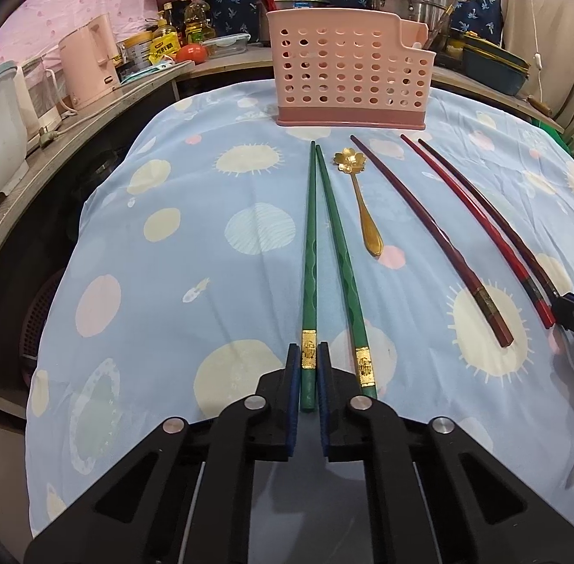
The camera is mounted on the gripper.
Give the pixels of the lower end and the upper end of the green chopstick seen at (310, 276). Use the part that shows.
(307, 411) and (312, 141)
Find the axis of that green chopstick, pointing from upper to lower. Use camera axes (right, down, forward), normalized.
(-0.07, 0.82, -0.56)
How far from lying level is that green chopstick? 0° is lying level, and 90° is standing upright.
1°
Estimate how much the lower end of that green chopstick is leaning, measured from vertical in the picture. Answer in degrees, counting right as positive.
-1
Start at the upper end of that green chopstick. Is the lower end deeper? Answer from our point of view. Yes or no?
No
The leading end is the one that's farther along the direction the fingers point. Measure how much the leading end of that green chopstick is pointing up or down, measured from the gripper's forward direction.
40° up
